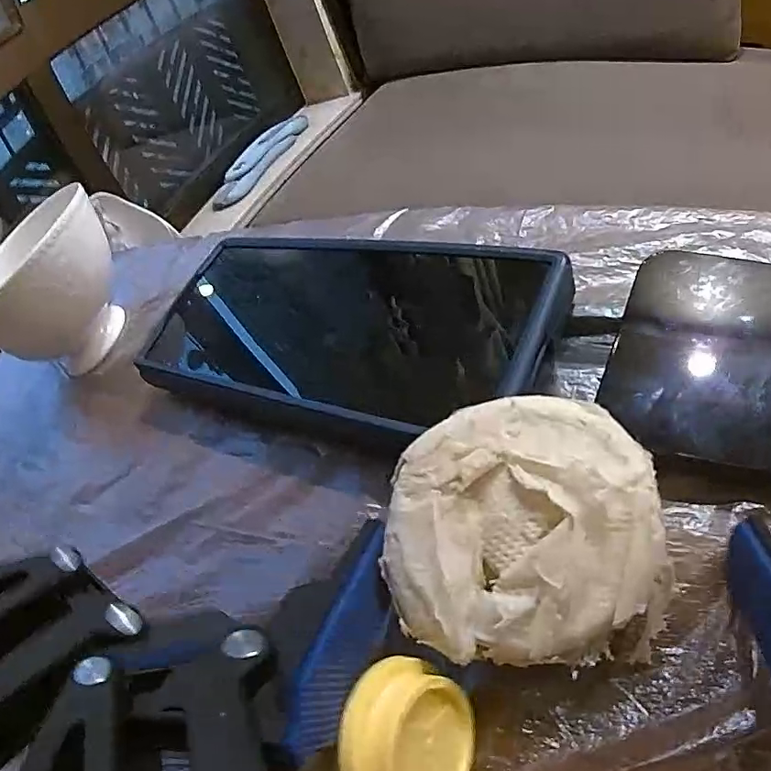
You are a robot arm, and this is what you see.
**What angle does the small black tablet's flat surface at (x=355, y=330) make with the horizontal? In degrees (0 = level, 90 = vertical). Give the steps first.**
Normal (right, down, forward): (-0.40, -0.55, -0.73)
Up: (-0.40, -0.57, -0.72)
Result: 1°

